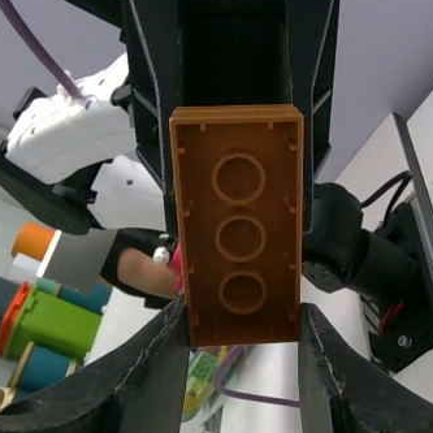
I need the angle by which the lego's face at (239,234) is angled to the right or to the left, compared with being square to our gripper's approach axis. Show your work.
Normal (right, down, forward): x=-0.03, y=0.38, z=-0.92
Fingers: x=0.07, y=-0.72, z=0.69
Result: 4° to the right.

